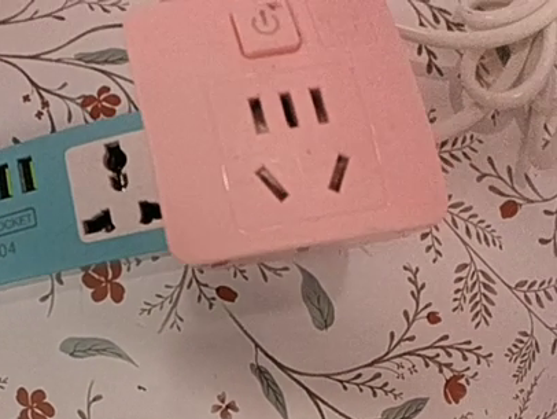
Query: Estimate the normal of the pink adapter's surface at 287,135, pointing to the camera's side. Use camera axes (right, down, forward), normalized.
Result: [0.09, -0.14, -0.99]
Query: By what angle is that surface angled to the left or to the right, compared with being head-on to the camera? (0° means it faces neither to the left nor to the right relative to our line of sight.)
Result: 6° to the right
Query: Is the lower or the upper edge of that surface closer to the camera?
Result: The lower edge
